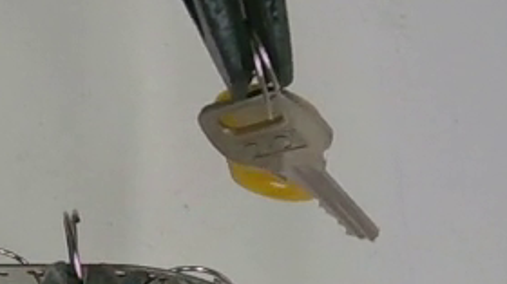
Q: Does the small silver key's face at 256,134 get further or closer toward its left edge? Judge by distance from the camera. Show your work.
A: Normal (right, down, forward): x=-0.29, y=0.72, z=-0.63
Result: further
